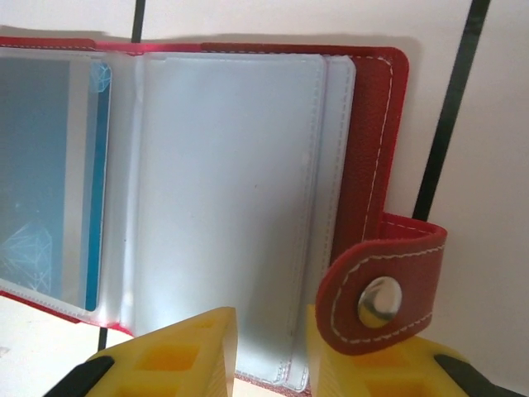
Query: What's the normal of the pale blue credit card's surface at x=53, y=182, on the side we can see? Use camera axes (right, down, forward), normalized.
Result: x=-0.31, y=0.09, z=-0.94
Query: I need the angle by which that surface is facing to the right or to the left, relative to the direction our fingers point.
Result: to the left by 19 deg
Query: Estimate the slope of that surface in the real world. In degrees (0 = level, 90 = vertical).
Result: 1 deg
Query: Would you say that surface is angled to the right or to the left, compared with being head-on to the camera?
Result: to the left
